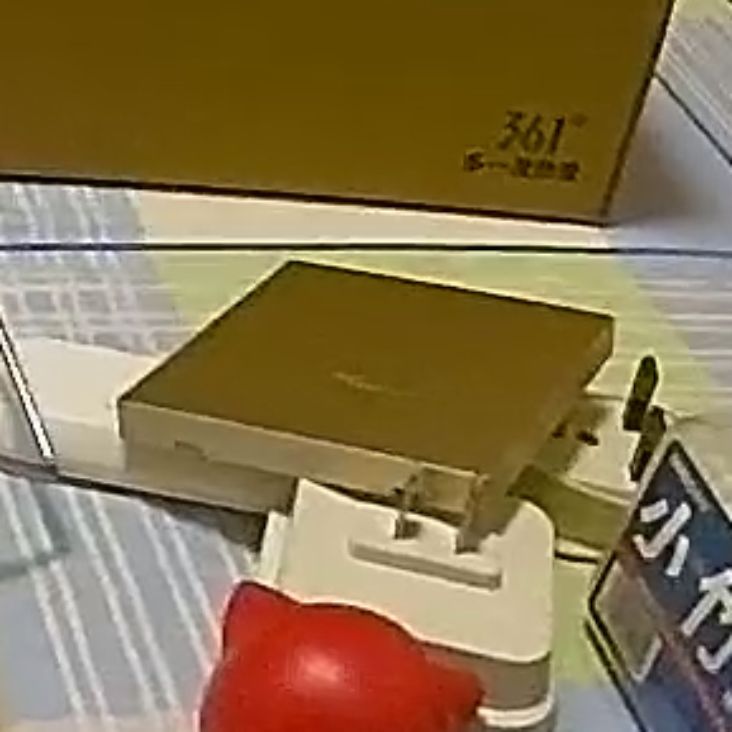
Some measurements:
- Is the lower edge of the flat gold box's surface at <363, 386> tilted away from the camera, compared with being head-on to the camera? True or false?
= false
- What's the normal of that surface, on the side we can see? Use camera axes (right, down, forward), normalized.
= [0.00, -0.90, -0.43]
